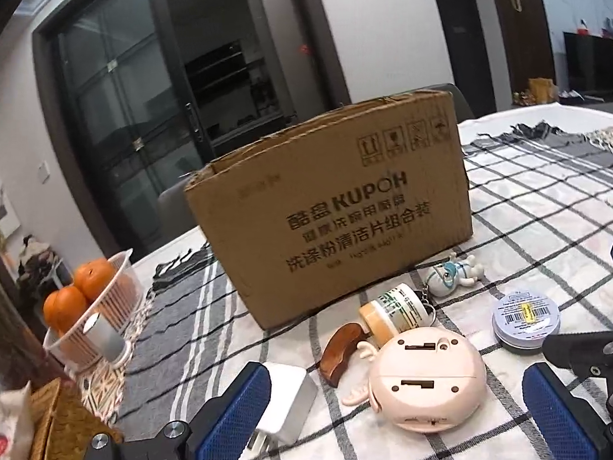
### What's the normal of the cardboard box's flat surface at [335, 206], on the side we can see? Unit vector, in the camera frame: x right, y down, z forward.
[0.15, 0.37, -0.92]

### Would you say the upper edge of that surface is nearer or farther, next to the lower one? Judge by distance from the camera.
nearer

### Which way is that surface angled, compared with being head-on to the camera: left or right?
right

